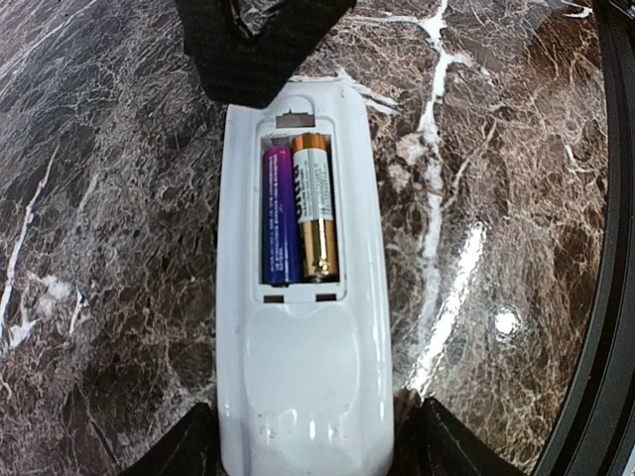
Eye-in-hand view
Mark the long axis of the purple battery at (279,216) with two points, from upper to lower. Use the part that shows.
(277,147) and (282,285)

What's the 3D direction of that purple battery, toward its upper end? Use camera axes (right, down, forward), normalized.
(-0.06, -0.96, 0.27)

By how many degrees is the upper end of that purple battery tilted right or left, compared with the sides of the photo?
2° left

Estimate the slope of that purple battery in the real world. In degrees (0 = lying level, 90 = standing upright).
1°

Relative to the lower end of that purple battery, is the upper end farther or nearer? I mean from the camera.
farther

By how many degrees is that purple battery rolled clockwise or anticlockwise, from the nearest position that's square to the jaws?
3° anticlockwise

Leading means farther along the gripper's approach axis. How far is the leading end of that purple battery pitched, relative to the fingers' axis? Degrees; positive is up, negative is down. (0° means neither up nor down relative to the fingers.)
51

